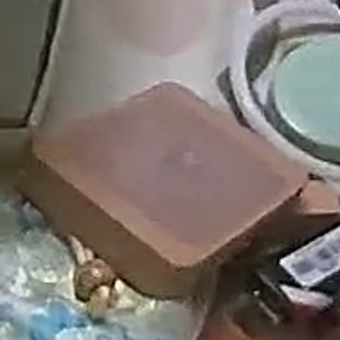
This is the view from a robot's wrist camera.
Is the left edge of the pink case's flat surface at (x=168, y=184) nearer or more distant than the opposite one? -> nearer
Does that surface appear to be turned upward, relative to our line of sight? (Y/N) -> Y
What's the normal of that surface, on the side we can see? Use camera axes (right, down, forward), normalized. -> [0.38, -0.72, -0.59]
